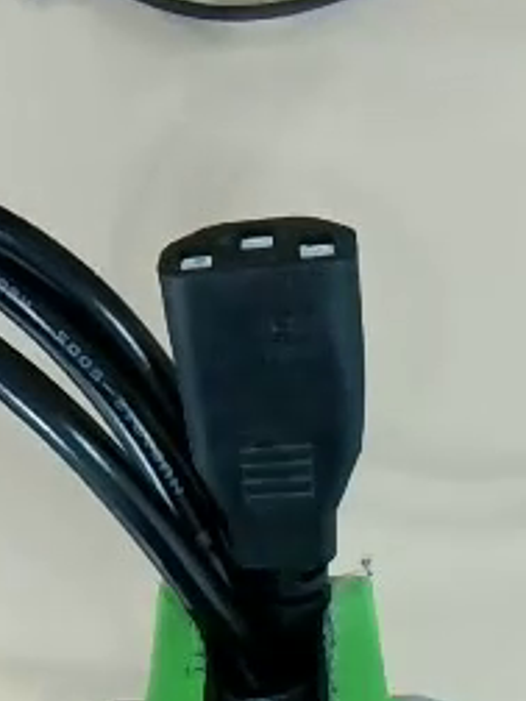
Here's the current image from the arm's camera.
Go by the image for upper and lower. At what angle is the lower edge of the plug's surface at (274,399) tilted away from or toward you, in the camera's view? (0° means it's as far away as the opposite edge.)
away from me by 28°
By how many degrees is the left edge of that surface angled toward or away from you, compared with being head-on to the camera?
away from me by 1°
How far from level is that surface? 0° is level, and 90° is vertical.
9°
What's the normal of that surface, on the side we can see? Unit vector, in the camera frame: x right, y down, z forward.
[-0.02, 0.42, -0.91]
